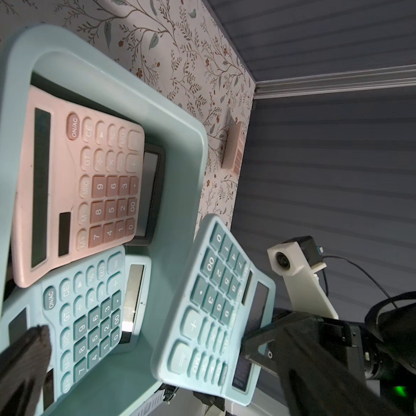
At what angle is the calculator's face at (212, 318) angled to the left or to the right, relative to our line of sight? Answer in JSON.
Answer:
{"direction": "right", "degrees": 62}
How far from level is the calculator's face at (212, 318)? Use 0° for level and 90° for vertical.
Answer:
10 degrees.
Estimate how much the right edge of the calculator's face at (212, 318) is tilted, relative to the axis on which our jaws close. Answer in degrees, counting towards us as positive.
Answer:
-47
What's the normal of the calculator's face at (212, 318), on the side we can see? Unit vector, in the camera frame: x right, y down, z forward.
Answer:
x=0.85, y=0.03, z=-0.52
